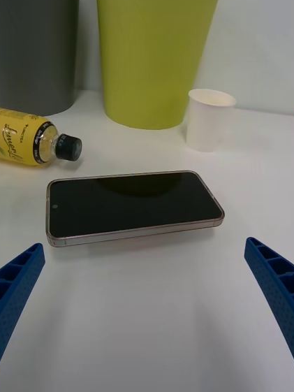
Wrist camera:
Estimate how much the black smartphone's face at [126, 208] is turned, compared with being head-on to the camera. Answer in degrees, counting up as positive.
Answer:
48
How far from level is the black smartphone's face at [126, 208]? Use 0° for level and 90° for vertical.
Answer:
0°
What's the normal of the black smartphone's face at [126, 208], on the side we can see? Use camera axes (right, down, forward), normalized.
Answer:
x=0.12, y=-0.77, z=-0.63
